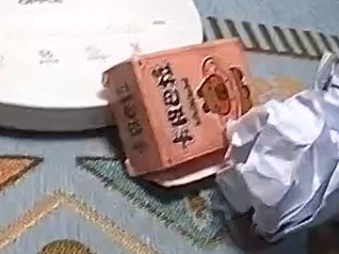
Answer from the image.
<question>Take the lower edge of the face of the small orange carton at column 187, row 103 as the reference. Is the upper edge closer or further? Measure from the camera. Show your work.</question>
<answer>Normal (right, down, forward): (0.59, -0.17, -0.79)
Result: further</answer>
